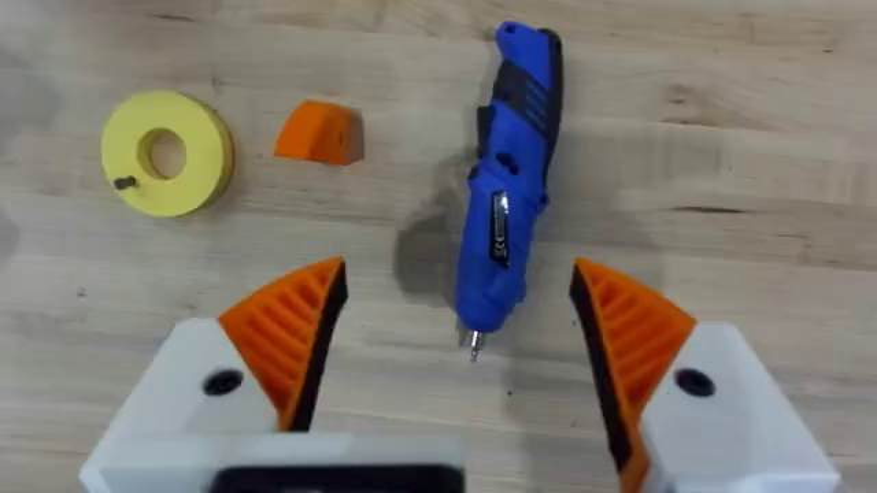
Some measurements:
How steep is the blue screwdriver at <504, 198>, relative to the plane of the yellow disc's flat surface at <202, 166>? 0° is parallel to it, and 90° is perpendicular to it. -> 4 degrees
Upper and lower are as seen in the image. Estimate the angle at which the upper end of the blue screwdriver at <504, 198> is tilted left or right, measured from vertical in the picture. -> 11 degrees right
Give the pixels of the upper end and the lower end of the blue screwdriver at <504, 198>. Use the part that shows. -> <539, 25> and <472, 360>
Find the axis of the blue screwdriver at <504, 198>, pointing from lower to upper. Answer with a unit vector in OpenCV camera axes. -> [0.19, -0.98, -0.08]
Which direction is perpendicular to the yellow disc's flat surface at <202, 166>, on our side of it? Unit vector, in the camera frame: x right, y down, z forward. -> [-0.06, 0.14, -0.99]
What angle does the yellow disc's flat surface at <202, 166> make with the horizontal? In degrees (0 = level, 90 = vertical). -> 1 degree
